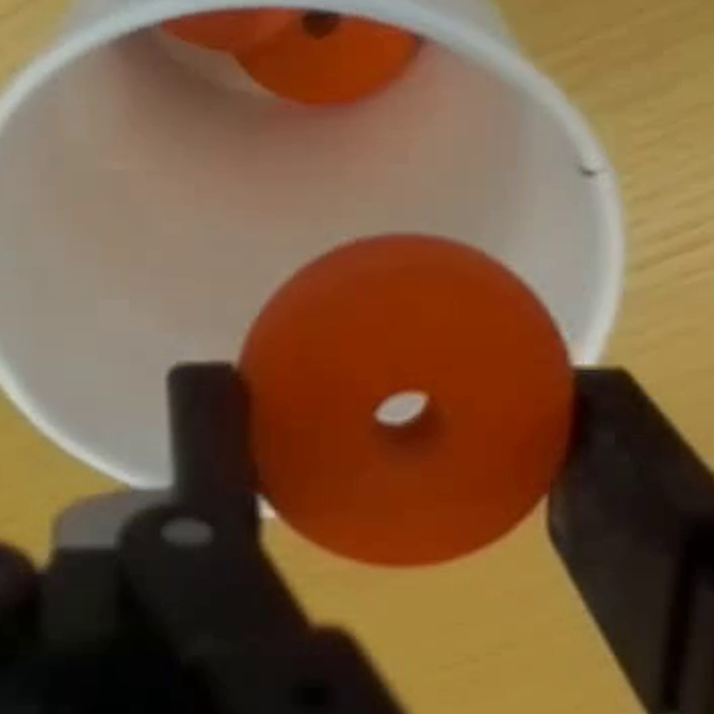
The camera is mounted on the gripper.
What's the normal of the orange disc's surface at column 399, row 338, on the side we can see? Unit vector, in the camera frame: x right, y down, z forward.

x=0.06, y=0.26, z=-0.96

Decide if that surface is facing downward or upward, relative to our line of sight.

Down.

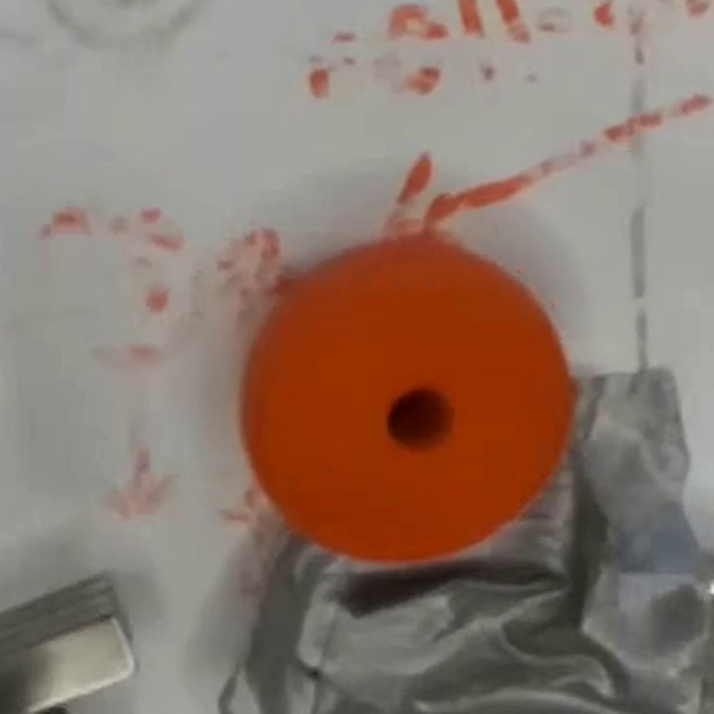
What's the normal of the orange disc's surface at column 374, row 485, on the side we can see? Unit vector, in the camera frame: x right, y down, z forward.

x=0.16, y=0.32, z=-0.93

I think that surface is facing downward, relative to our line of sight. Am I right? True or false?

True.

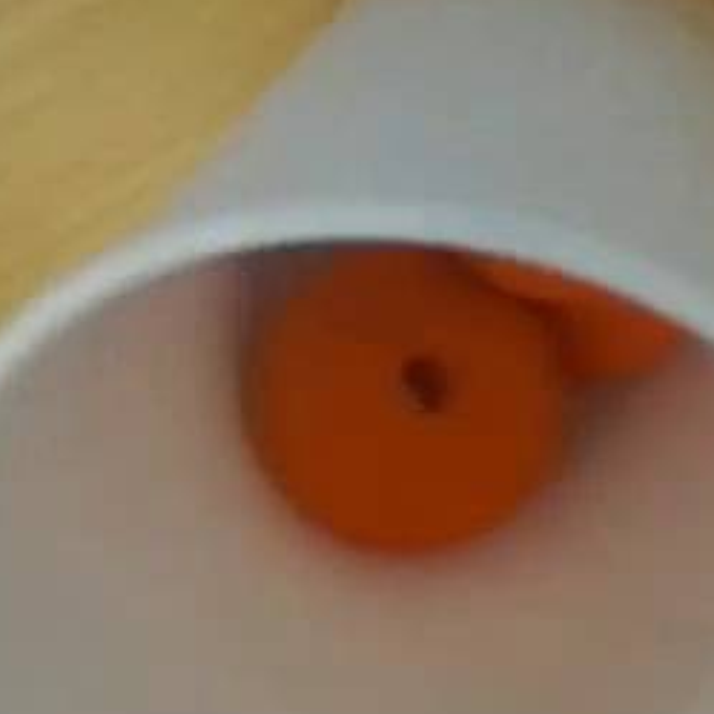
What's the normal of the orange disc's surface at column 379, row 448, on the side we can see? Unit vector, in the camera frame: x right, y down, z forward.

x=0.03, y=0.18, z=-0.98

